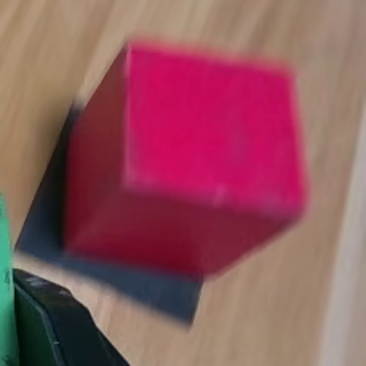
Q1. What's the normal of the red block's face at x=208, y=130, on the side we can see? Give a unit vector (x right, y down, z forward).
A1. [0.41, -0.48, -0.77]

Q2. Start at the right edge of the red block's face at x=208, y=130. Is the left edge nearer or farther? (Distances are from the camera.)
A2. Nearer.

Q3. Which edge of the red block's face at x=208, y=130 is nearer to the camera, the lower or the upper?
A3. Lower.

